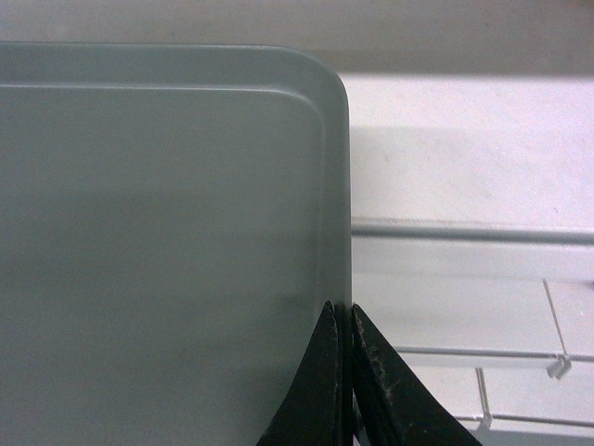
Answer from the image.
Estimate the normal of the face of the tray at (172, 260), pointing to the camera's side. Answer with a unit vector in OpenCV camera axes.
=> (-0.02, -0.53, -0.85)
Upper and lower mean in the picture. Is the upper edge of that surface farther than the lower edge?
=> yes
